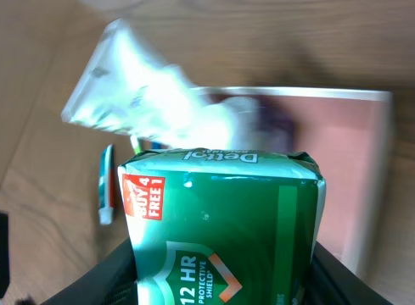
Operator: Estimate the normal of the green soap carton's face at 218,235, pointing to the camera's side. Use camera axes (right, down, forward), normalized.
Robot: (-0.16, 0.19, -0.97)
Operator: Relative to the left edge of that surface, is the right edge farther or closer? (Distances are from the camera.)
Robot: closer
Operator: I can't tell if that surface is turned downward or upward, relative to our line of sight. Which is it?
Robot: down
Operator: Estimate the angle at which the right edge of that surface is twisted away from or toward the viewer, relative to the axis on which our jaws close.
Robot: toward by 6°
